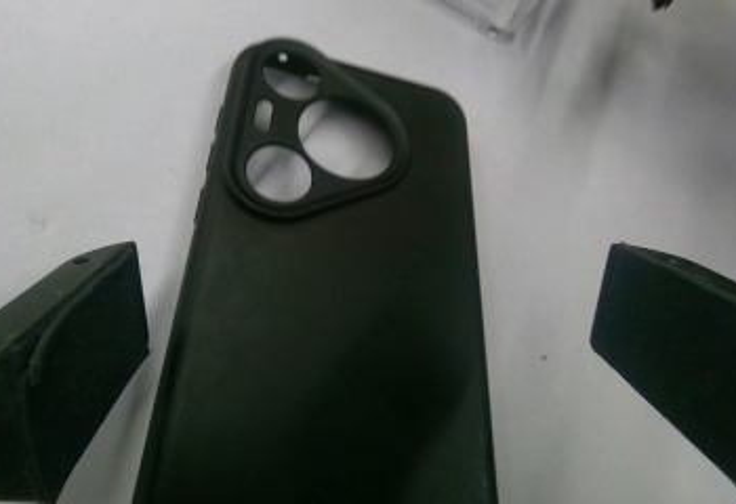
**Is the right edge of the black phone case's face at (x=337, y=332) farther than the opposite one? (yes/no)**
yes

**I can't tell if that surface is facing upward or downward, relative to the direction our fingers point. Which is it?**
up

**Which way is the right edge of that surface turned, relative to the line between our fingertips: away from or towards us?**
away

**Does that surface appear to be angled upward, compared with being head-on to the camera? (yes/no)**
yes

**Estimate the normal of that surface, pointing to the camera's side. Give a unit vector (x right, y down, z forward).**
(0.35, -0.40, -0.85)

